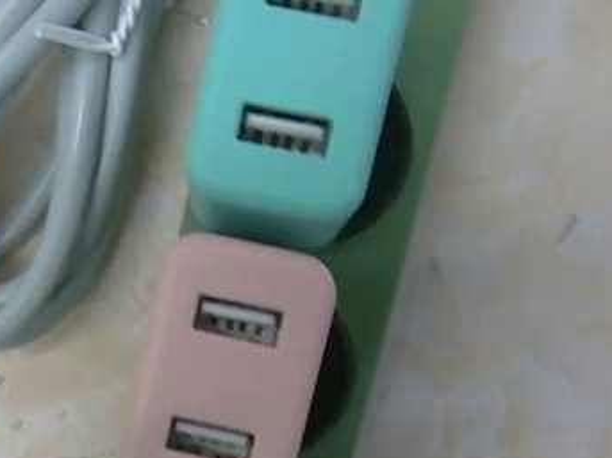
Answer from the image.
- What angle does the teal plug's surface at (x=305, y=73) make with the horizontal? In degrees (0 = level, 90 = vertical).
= 0 deg
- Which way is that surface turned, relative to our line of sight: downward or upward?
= Up
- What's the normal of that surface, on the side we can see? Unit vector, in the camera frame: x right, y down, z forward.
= x=0.10, y=-0.10, z=-0.99
